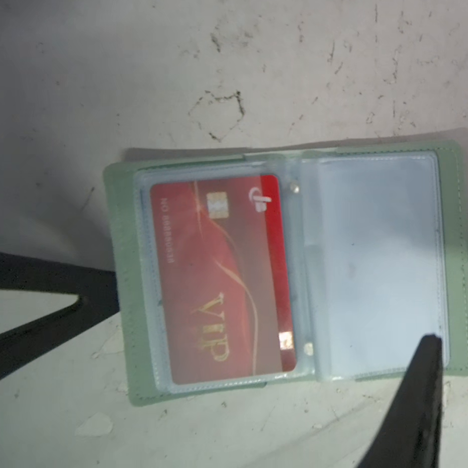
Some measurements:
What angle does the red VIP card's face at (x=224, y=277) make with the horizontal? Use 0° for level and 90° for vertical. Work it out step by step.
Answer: Normal (right, down, forward): (-0.49, 0.22, -0.84)
Up: (-0.52, 0.23, -0.82)
Result: 2°
